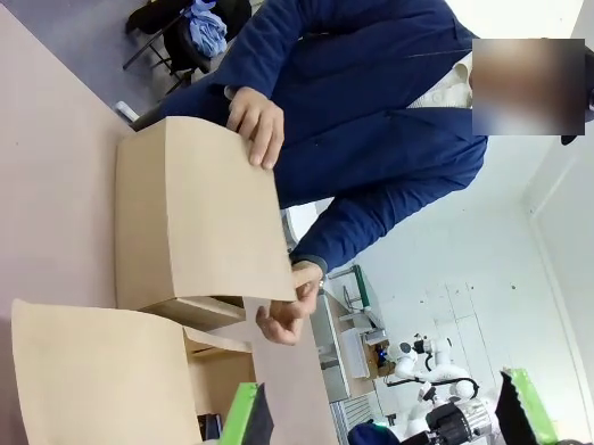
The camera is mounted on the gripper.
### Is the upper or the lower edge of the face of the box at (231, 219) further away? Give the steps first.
Normal (right, down, forward): x=0.75, y=-0.35, z=-0.57
Result: Upper

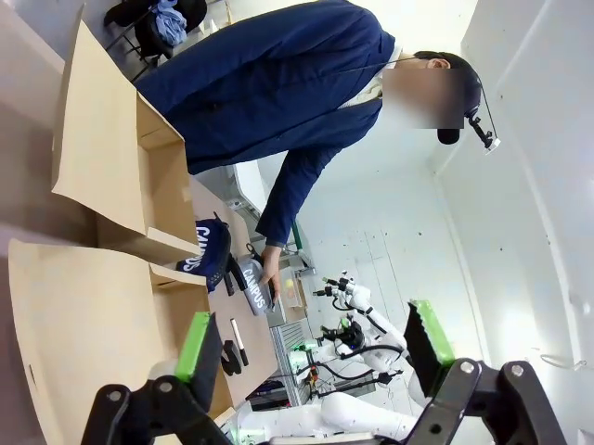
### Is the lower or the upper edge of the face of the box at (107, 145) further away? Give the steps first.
Normal (right, down, forward): x=0.98, y=-0.22, z=0.03
Result: Upper

